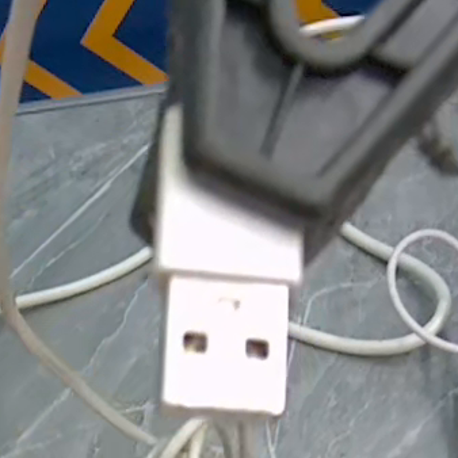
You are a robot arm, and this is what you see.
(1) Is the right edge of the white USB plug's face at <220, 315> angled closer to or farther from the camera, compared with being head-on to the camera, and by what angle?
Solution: Farther by 10°.
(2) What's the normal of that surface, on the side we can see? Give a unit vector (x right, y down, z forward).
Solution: x=0.19, y=-0.20, z=-0.96
